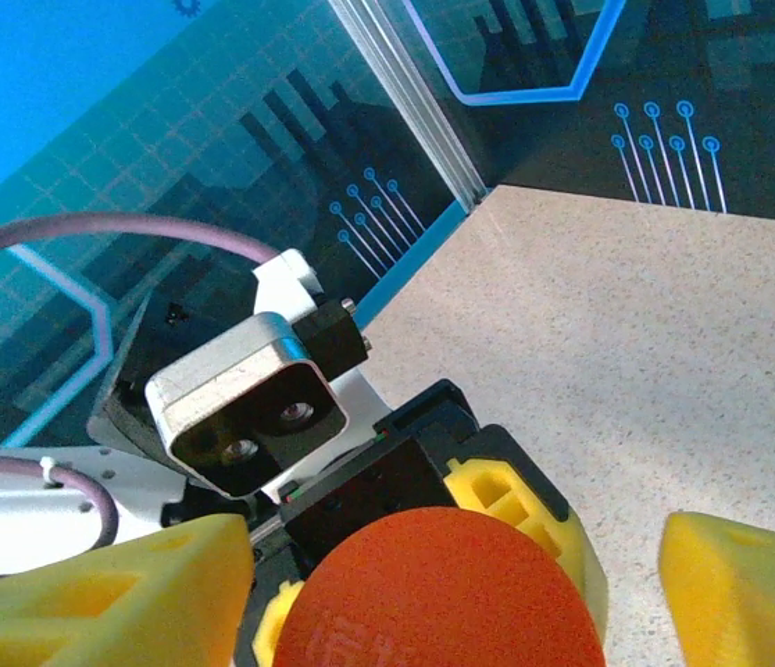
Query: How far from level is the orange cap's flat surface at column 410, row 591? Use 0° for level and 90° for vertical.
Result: 27°
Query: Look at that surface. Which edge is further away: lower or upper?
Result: Upper
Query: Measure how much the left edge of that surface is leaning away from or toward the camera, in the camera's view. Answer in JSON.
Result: {"direction": "away", "degrees": 7}
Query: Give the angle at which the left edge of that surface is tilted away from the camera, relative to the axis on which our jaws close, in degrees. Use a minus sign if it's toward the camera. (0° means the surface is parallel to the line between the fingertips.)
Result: 3
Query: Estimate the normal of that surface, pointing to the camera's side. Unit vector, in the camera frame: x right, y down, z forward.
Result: x=-0.15, y=-0.63, z=-0.76
